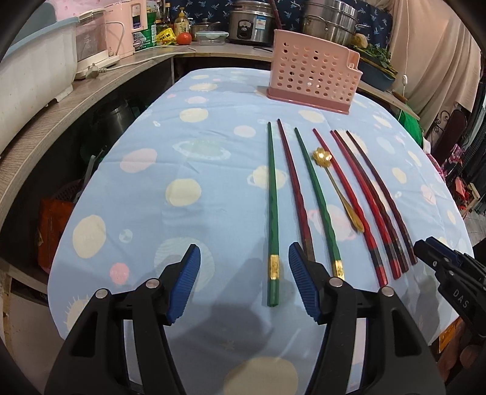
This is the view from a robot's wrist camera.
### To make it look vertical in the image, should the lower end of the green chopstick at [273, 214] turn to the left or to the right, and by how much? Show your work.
Ends: lower [272, 306]; upper [269, 122]
Result: Turn it left by 1 degree

